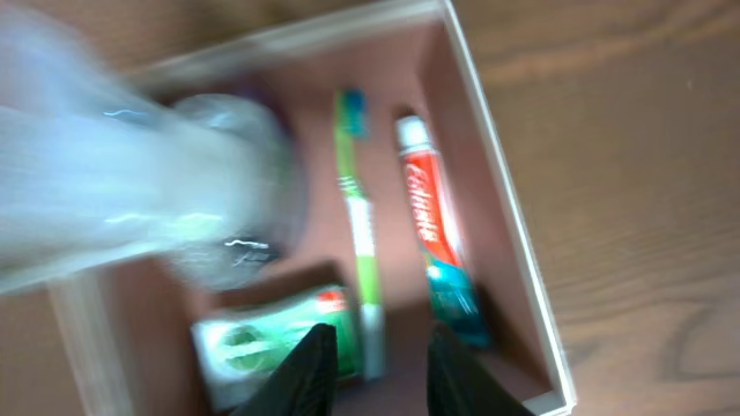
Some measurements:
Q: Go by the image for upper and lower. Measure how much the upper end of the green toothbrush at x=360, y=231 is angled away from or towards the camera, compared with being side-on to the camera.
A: 0°
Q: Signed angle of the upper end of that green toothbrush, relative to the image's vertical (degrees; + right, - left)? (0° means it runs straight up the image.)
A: -9
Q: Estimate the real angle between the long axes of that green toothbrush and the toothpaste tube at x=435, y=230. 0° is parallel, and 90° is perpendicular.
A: 5°
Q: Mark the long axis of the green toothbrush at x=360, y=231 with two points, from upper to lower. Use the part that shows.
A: x=338, y=91 and x=382, y=377
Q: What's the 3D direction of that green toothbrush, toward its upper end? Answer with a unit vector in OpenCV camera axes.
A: x=-0.15, y=-0.99, z=0.06
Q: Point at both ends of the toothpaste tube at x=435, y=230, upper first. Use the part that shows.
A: x=406, y=117 and x=466, y=350
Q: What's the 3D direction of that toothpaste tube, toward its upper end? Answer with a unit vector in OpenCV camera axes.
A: x=-0.23, y=-0.97, z=0.08
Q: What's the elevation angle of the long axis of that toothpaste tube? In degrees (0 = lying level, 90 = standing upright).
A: 2°
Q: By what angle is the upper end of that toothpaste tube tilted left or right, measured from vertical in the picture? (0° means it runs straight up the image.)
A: 14° left
